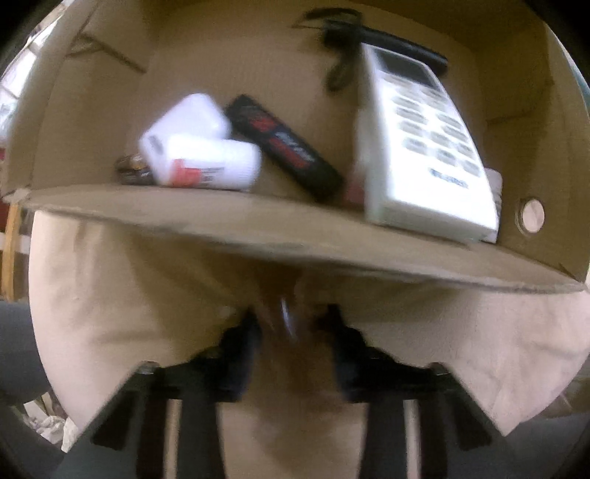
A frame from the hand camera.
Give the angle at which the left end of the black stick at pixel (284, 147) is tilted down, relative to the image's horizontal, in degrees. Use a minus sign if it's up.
-40

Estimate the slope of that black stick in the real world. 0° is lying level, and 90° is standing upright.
9°

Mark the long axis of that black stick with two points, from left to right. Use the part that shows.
(228, 103) and (337, 194)

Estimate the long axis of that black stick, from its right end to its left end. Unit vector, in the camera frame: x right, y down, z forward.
x=-0.73, y=-0.68, z=-0.04

